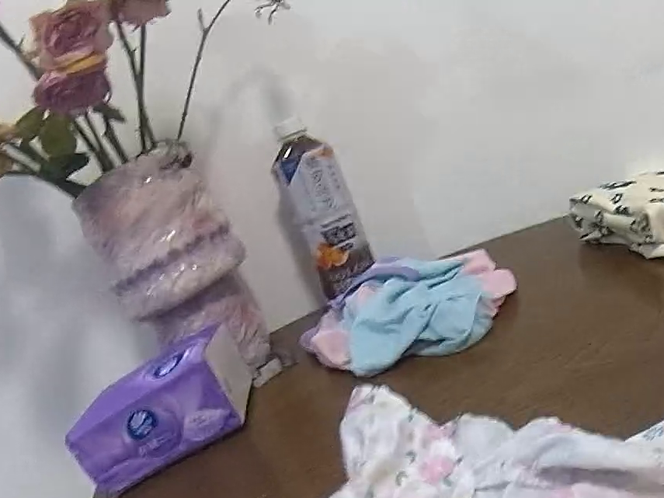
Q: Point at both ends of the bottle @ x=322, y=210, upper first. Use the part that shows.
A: x=287, y=133 and x=356, y=289
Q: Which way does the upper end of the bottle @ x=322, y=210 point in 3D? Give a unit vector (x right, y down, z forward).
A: (-0.40, -0.90, -0.13)
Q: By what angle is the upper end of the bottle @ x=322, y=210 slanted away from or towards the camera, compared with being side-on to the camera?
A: 4° towards
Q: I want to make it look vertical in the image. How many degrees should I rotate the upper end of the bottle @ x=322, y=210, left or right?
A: turn it 24° right
